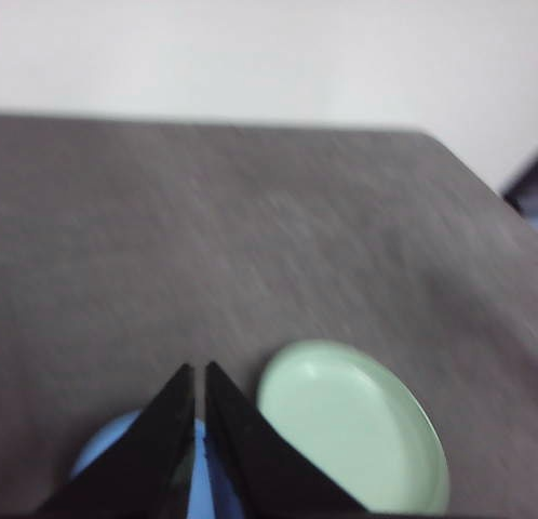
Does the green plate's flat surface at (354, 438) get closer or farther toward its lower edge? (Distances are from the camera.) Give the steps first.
Normal (right, down, forward): [0.38, -0.65, -0.66]
Result: Closer.
